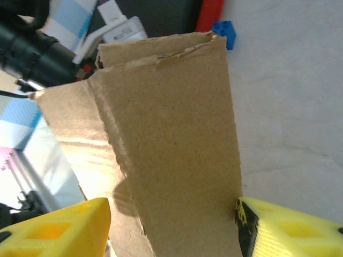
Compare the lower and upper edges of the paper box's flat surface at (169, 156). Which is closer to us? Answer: upper
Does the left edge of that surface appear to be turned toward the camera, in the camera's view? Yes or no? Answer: yes
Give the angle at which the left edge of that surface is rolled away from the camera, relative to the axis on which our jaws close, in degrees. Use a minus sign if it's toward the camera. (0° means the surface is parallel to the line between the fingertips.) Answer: -21
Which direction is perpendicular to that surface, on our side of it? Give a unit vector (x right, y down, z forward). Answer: (0.36, 0.24, -0.90)
